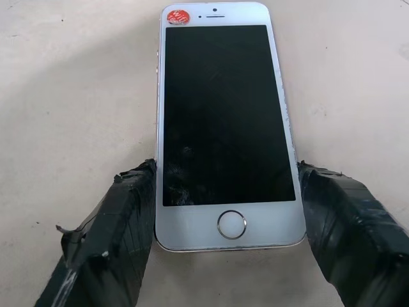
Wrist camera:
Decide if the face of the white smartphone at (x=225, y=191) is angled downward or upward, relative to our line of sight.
Up

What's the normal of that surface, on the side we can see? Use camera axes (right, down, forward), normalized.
x=-0.02, y=-0.35, z=-0.94

